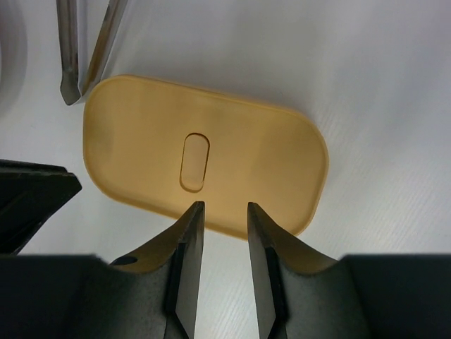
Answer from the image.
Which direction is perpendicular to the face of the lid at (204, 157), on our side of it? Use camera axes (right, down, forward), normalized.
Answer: [-0.22, 0.28, -0.93]
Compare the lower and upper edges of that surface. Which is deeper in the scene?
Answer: lower
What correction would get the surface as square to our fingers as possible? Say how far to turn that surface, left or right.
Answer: turn it 14° right
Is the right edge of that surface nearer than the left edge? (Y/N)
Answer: Y
